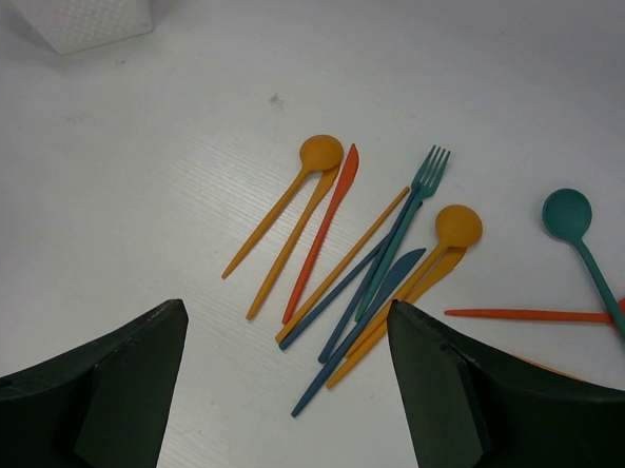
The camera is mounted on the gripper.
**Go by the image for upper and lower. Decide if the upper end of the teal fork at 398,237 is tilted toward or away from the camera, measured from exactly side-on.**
away

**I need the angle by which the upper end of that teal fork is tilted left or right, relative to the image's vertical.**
right by 26 degrees

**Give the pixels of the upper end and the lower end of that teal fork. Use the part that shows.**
442,148 and 356,320

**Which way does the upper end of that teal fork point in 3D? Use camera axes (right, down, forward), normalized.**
x=0.46, y=-0.86, z=0.23

